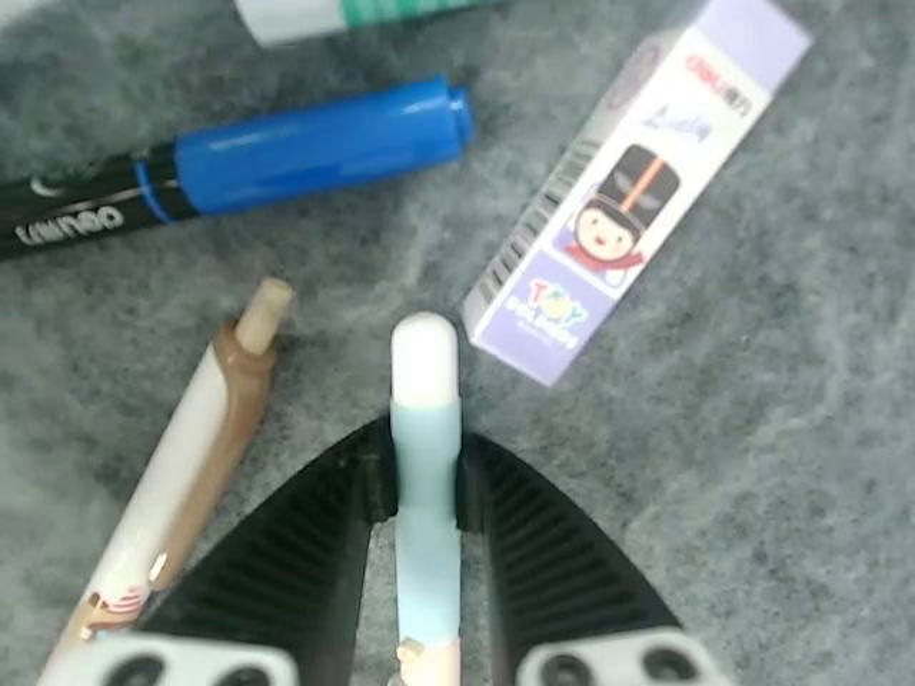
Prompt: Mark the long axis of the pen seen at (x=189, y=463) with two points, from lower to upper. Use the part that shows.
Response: (x=79, y=683) and (x=283, y=281)

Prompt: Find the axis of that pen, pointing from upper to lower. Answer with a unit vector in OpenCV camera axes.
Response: x=-0.49, y=0.85, z=0.18

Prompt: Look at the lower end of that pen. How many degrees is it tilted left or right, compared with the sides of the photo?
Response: Left by 27°

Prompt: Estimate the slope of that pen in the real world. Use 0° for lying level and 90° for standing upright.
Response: 4°

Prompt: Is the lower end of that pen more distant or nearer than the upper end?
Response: More distant

